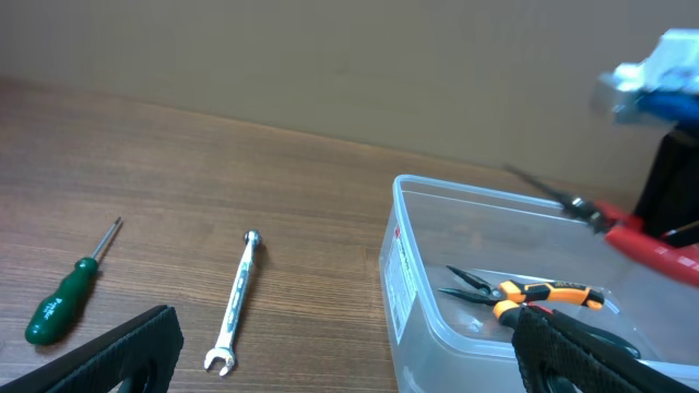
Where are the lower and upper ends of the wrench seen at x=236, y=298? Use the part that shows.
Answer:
x=216, y=375 and x=255, y=229
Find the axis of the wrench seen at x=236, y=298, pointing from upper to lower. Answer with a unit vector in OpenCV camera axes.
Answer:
x=0.02, y=0.61, z=-0.79
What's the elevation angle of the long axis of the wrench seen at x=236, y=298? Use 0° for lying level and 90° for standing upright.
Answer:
5 degrees.
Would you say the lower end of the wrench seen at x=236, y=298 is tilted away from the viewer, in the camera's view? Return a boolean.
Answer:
False
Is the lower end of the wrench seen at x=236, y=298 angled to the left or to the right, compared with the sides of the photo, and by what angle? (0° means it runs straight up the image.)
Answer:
Left by 15 degrees.
